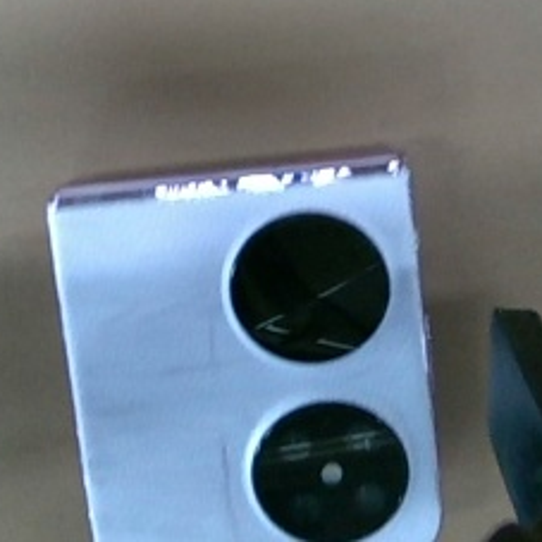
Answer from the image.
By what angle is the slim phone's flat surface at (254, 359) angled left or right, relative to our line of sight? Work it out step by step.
Normal (right, down, forward): x=-0.02, y=0.36, z=-0.93
Result: Left by 2°
